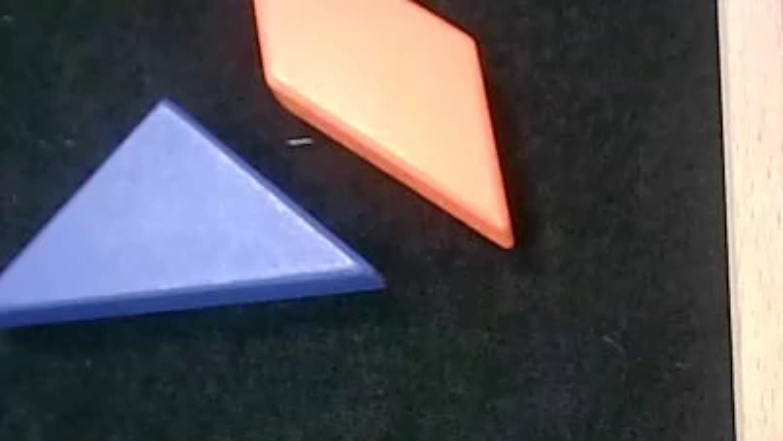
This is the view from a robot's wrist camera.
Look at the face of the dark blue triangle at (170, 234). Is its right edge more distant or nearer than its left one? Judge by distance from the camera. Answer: nearer
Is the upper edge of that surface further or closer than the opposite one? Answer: further
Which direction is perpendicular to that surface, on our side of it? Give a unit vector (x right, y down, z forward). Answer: x=-0.26, y=-0.34, z=-0.90
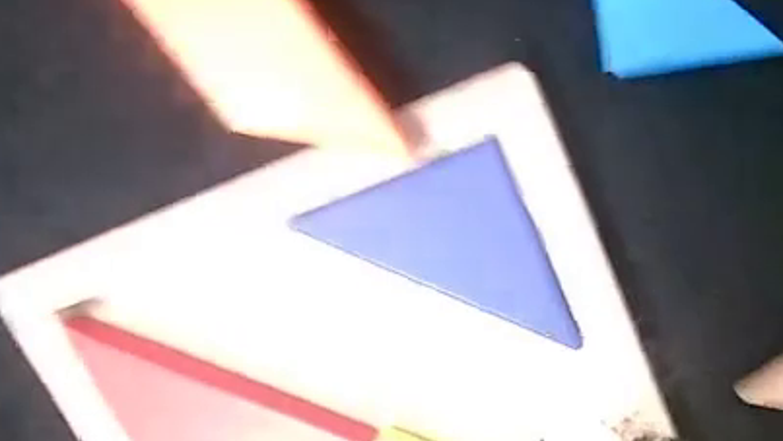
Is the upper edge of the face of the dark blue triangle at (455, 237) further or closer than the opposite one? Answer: closer
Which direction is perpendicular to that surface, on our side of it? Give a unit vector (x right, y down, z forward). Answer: x=-0.22, y=0.21, z=-0.95
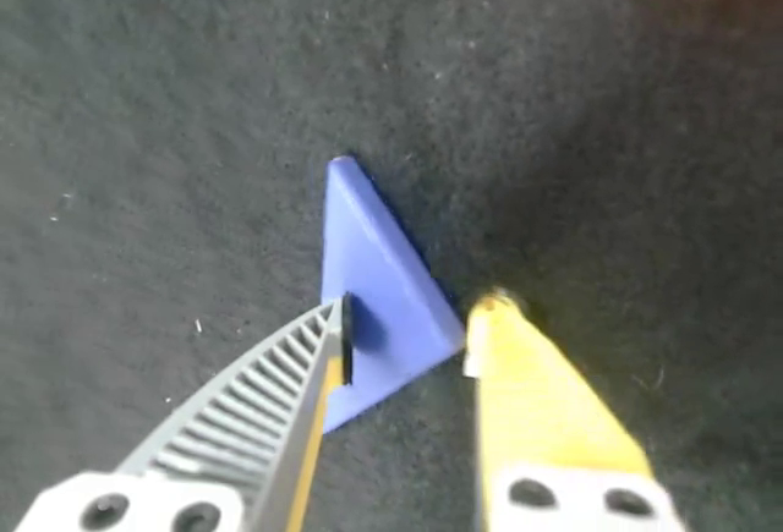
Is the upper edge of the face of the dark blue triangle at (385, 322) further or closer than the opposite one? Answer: closer
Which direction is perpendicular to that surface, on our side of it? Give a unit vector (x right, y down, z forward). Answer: x=-0.44, y=0.31, z=-0.84
